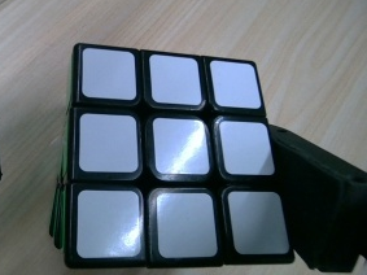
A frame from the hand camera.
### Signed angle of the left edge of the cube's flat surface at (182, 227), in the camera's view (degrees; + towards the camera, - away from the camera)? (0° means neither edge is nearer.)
24

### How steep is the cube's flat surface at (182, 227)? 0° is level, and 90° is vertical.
2°

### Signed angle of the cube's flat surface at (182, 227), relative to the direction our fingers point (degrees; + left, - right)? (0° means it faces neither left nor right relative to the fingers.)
-8

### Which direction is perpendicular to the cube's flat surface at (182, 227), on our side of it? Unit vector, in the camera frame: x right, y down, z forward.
x=0.41, y=-0.25, z=-0.88

